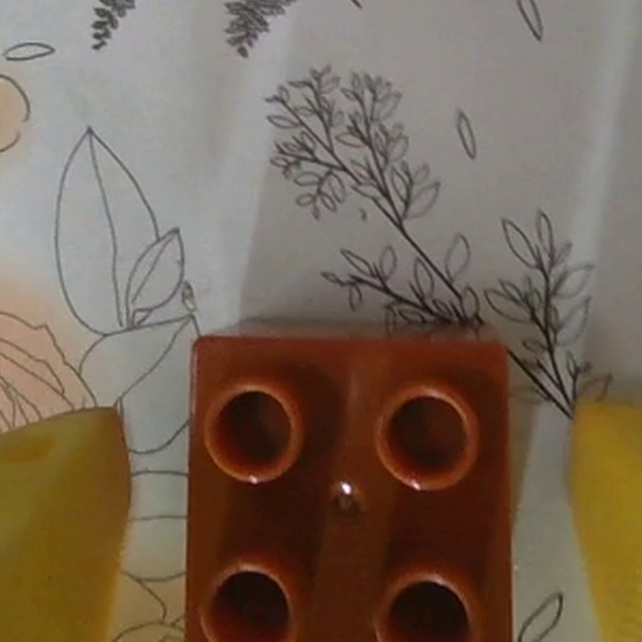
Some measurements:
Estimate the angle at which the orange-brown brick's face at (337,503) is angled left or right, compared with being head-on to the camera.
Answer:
left by 8°
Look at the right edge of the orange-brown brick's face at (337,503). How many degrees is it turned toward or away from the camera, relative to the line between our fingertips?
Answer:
toward the camera by 7°
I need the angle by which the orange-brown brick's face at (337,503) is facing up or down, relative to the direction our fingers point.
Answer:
up by 35°
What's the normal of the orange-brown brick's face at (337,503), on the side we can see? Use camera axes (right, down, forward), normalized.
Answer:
x=-0.15, y=0.06, z=-0.99
